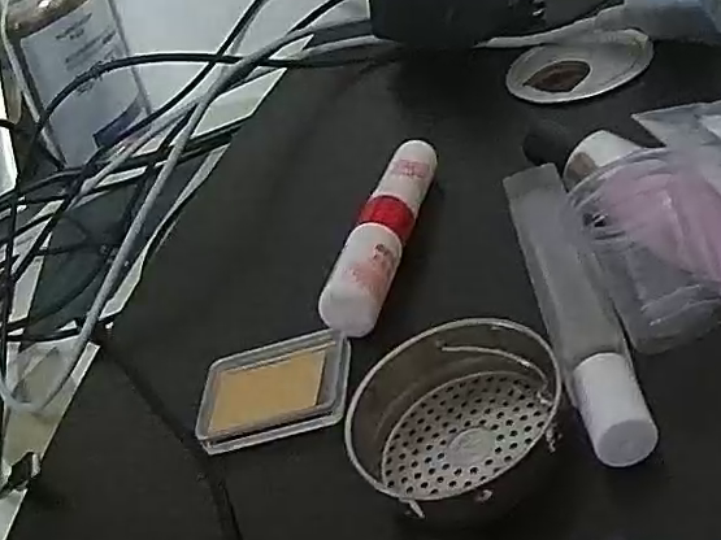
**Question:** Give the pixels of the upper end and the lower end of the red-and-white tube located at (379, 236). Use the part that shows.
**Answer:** (422, 140) and (340, 333)

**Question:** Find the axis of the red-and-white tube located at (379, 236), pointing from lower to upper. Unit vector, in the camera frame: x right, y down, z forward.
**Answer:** (0.28, -0.64, 0.72)

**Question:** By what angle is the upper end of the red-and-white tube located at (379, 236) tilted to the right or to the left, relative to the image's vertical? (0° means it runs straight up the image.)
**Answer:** Right by 23 deg

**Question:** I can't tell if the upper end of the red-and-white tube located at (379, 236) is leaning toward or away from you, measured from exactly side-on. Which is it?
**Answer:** Away

